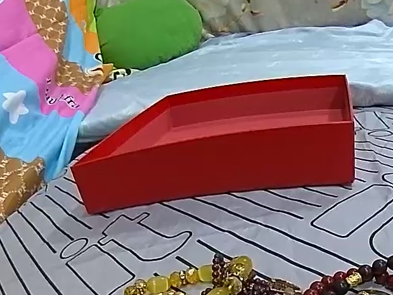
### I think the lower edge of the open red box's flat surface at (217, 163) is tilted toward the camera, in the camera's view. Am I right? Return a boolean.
False

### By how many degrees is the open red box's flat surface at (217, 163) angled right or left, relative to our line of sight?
15° left.

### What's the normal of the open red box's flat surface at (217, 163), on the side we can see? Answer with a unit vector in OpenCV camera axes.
x=-0.28, y=0.38, z=-0.88

